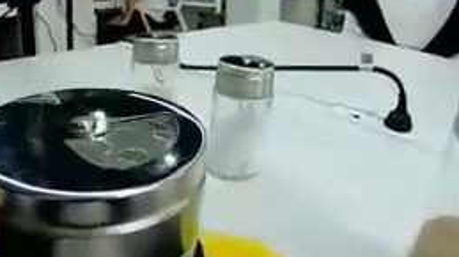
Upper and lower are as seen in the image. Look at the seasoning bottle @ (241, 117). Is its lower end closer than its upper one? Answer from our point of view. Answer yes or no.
no
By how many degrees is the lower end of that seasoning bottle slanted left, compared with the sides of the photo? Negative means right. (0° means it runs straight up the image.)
9
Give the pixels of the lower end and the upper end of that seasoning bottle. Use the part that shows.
(229, 178) and (249, 55)
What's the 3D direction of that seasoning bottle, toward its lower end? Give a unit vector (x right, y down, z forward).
x=-0.14, y=0.92, z=0.37
